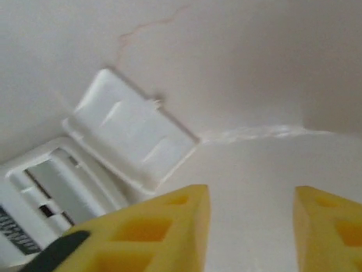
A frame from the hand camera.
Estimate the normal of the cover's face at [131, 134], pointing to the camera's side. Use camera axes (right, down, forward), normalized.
x=-0.40, y=0.52, z=-0.75
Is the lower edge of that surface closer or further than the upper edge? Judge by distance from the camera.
Further
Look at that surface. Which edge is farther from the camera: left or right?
Left
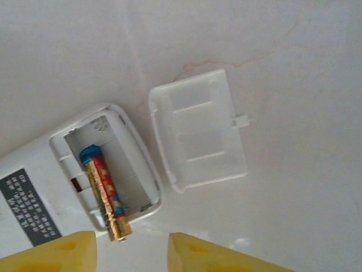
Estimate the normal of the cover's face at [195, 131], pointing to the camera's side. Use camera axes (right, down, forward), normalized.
x=-0.01, y=0.18, z=-0.98
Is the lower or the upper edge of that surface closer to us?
Upper
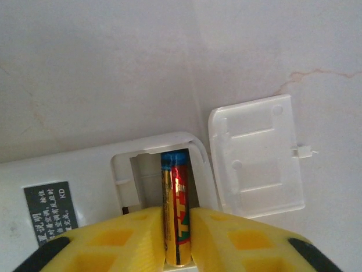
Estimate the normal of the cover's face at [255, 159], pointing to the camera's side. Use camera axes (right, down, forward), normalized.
x=-0.01, y=0.17, z=-0.99
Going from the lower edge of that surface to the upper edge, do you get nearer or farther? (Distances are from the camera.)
Nearer
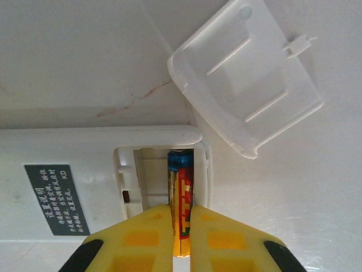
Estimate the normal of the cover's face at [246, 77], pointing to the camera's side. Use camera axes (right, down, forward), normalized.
x=-0.04, y=0.50, z=-0.87
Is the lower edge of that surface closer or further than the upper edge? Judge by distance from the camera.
Further
